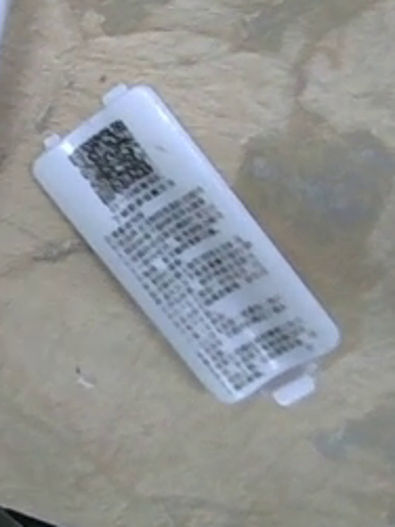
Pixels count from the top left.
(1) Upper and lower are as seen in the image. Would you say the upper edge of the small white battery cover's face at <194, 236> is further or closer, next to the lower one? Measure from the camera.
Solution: closer
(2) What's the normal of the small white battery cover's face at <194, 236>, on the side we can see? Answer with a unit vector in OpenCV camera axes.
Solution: (-0.03, 0.41, -0.91)
